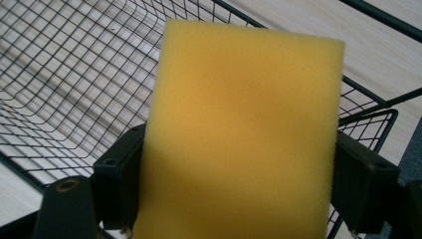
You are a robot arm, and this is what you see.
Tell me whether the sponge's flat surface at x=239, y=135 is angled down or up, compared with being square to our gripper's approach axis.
Up
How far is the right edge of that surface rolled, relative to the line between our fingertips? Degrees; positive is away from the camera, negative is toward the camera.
-3
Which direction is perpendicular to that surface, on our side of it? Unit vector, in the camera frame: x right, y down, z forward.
[-0.04, -0.07, -1.00]
